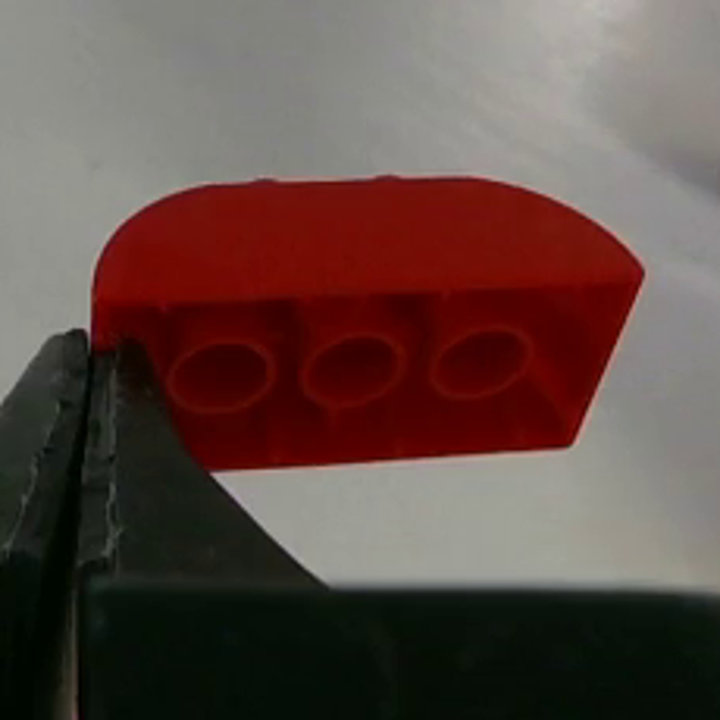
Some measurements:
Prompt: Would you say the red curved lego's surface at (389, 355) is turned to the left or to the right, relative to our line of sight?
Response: Right

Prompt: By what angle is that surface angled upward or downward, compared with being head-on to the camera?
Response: Down by 42°

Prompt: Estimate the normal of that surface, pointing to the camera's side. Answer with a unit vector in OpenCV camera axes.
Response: (0.22, 0.65, -0.73)

